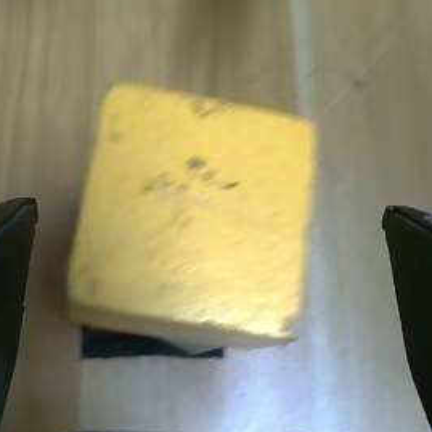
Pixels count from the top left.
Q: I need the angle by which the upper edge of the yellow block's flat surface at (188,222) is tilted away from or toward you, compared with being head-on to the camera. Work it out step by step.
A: Normal (right, down, forward): (0.17, -0.25, -0.95)
Result: Away by 14 degrees.
